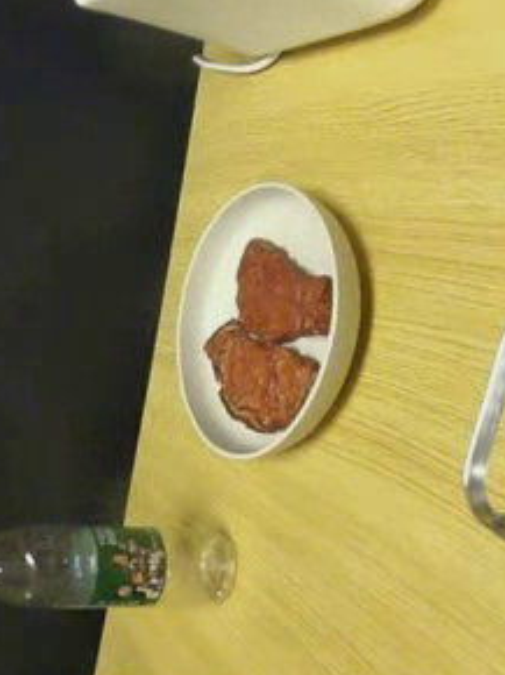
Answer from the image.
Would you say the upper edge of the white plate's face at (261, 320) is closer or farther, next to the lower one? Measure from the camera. farther
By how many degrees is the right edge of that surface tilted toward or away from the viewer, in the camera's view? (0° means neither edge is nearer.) toward the viewer by 56 deg
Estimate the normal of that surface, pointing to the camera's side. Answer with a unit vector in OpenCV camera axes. (-0.83, -0.13, -0.54)
